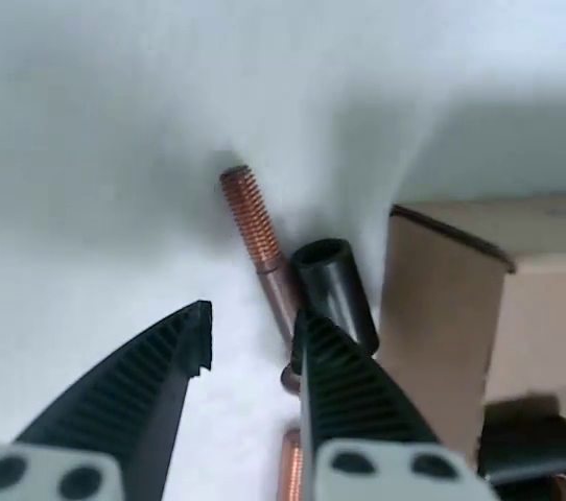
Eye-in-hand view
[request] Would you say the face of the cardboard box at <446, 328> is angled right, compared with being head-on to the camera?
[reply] No.
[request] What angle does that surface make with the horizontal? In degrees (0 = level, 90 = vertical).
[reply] 84°.
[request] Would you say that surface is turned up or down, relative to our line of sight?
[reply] Down.
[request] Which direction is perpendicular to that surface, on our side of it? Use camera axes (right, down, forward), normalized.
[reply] x=-0.93, y=0.14, z=-0.33
